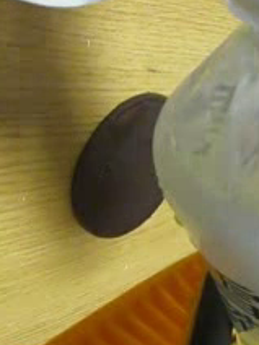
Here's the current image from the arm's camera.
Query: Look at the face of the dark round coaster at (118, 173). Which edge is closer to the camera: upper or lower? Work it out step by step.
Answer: Normal (right, down, forward): (0.78, 0.37, -0.51)
Result: upper
